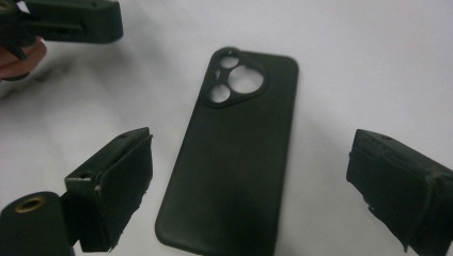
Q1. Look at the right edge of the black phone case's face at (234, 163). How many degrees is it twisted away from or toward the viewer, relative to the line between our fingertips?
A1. 6° toward the viewer

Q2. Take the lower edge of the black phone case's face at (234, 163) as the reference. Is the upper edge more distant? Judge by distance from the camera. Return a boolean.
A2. true

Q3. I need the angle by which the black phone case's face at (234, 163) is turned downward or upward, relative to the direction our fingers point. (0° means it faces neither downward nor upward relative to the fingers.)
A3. 44° upward

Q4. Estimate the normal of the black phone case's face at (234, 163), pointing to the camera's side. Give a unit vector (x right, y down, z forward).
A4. [-0.09, -0.43, -0.90]

